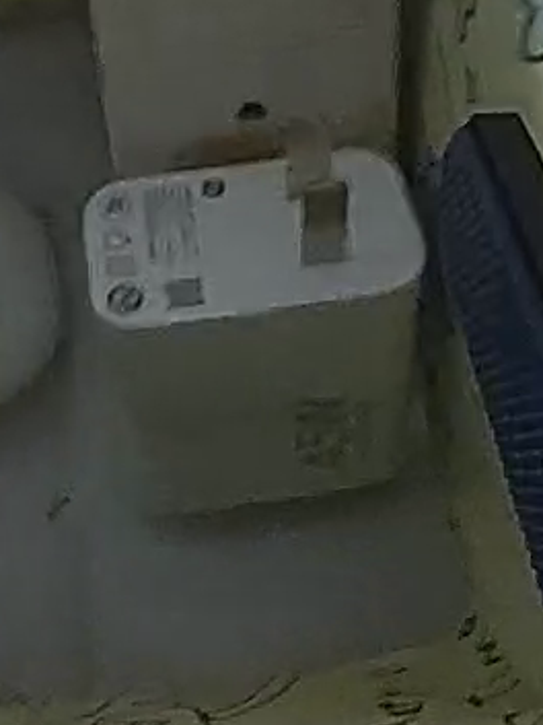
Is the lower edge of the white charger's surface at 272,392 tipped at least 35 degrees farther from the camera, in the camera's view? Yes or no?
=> yes
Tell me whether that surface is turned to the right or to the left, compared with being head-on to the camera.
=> to the right
